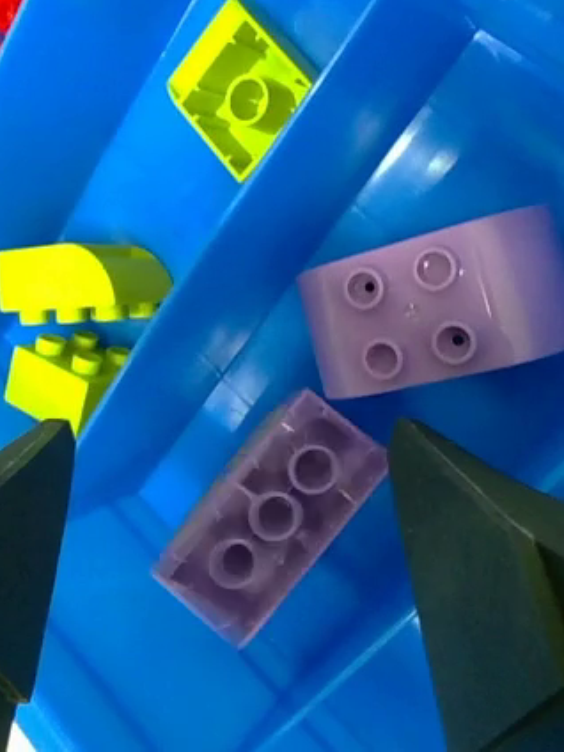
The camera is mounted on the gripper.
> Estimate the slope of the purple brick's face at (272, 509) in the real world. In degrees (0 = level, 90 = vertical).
31°
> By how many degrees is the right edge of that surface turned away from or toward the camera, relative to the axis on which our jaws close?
0°
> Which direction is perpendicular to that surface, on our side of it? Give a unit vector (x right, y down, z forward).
[0.07, 0.06, -1.00]
